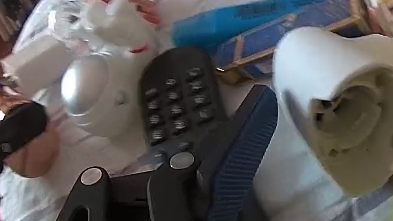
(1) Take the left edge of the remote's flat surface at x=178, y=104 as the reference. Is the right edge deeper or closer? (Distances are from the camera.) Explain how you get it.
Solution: Normal (right, down, forward): x=-0.44, y=-0.52, z=-0.73
Result: Closer
